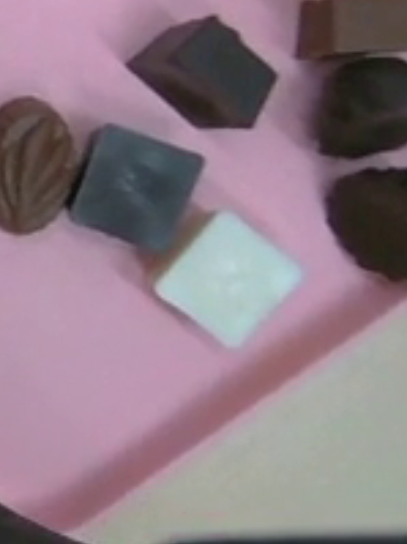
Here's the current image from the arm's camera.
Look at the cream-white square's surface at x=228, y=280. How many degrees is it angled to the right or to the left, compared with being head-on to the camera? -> 23° to the right.
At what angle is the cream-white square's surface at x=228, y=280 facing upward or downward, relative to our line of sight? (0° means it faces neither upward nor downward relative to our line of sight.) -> 13° downward.
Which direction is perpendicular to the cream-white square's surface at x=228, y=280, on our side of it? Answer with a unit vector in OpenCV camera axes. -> x=0.36, y=0.20, z=-0.91
